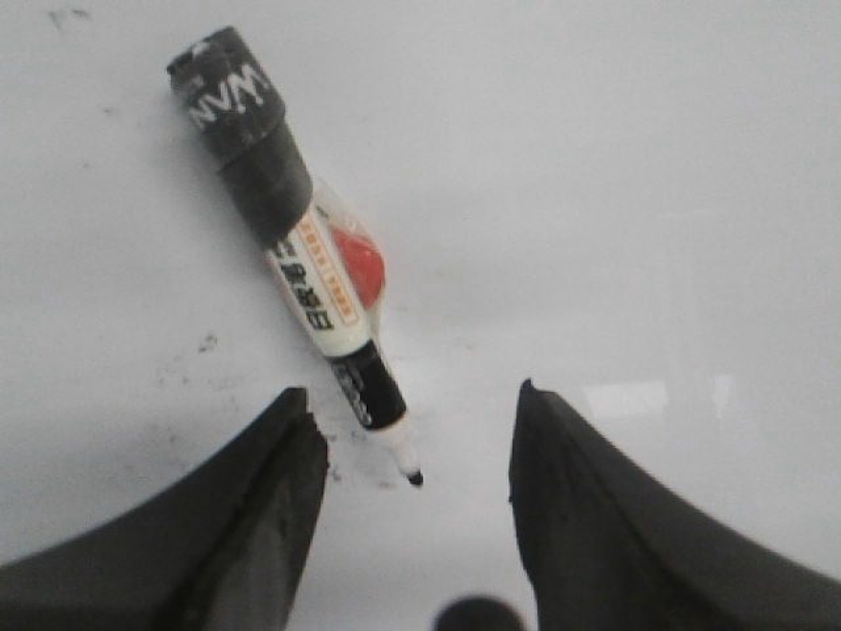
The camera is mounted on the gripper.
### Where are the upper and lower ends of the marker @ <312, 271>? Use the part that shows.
<198, 39> and <417, 487>

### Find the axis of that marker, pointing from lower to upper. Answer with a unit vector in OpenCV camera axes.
[-0.32, -0.80, -0.51]

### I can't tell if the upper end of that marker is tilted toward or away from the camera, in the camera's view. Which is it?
Toward the camera.

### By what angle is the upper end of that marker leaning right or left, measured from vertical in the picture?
26° left.

